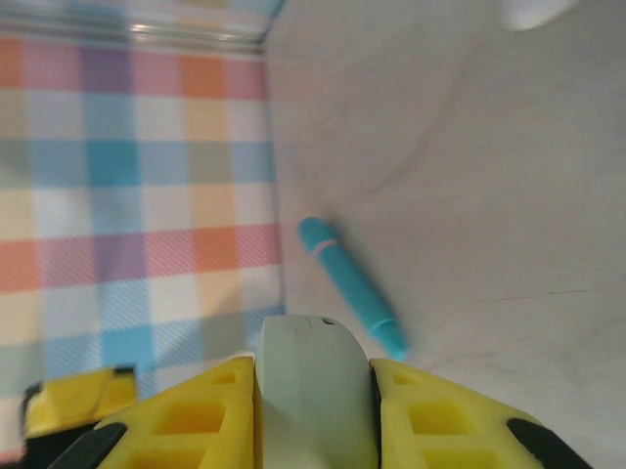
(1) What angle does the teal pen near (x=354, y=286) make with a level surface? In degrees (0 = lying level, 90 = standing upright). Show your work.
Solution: Ends: lower (x=404, y=359); upper (x=307, y=217)
Axis, upper to lower (right, down, forward): x=0.38, y=0.57, z=-0.72
Up: x=-0.92, y=0.07, z=-0.38
Result: 2°
